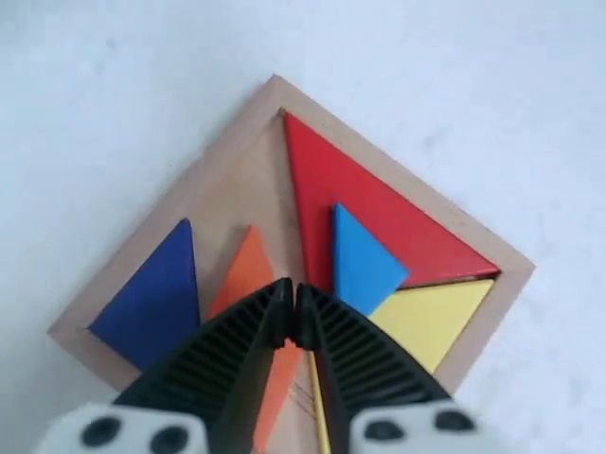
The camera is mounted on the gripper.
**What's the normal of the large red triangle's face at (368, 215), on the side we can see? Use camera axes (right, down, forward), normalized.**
[0.07, -0.16, -0.98]

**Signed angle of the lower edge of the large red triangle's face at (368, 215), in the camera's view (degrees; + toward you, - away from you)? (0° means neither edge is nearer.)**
11

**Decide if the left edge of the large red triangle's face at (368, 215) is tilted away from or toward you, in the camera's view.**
toward

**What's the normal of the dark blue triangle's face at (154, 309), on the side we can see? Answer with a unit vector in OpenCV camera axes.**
[0.03, -0.19, -0.98]

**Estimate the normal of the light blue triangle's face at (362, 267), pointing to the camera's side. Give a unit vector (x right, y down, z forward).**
[0.14, -0.18, -0.97]

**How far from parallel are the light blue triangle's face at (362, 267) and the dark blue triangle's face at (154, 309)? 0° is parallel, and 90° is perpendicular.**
7 degrees

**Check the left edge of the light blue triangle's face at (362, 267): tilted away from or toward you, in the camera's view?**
toward

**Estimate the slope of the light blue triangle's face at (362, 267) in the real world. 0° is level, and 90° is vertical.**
4 degrees

